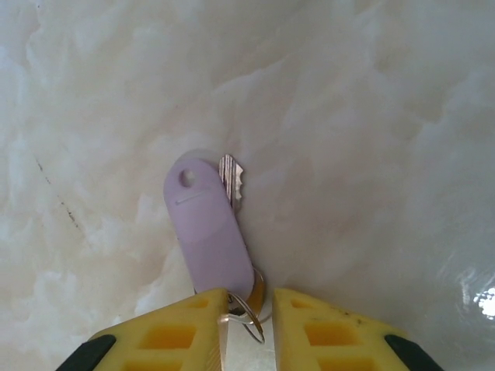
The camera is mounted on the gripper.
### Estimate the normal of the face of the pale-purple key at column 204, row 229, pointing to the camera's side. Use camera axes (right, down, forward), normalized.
[-0.34, 0.08, -0.94]

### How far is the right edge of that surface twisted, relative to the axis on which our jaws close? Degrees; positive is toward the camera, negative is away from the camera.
20

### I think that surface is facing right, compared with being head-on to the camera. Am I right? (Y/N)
N

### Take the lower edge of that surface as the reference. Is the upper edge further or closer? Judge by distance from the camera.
closer

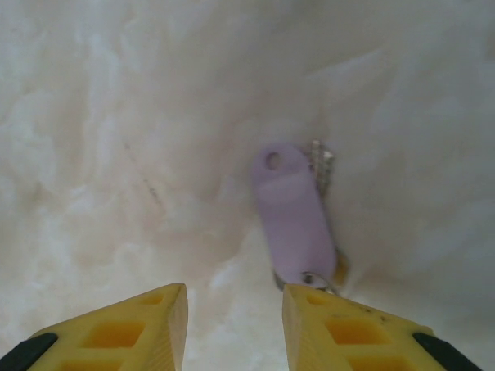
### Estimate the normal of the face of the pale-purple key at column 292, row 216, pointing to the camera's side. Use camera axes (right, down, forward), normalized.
[-0.43, 0.12, -0.89]

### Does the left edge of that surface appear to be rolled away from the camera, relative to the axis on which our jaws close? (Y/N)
Y

